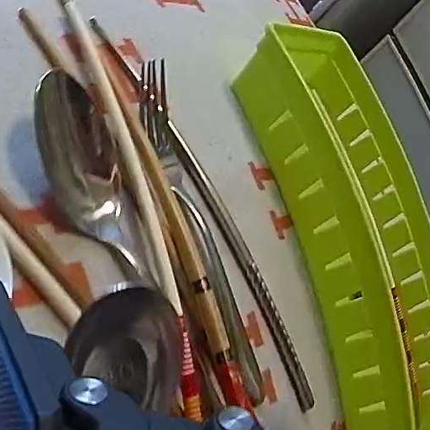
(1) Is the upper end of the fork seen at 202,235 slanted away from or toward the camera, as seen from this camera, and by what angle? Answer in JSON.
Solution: {"direction": "away", "degrees": 5}
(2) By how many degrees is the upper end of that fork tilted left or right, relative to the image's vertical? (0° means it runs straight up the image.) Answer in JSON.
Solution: {"direction": "left", "degrees": 21}
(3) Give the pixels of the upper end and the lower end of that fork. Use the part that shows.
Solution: 128,71 and 255,405
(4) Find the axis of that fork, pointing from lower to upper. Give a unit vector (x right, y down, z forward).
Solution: (-0.41, -0.91, 0.10)
